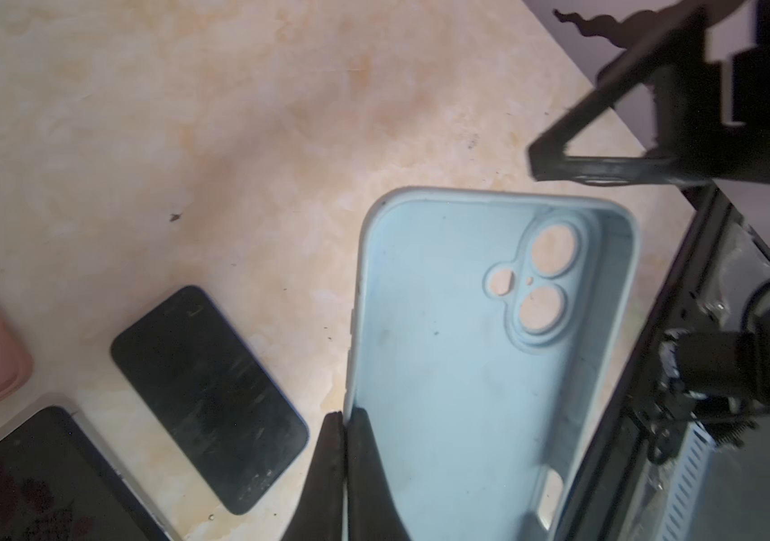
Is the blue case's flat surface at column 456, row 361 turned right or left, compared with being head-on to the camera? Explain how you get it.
Normal (right, down, forward): x=0.36, y=0.22, z=-0.91
Result: right
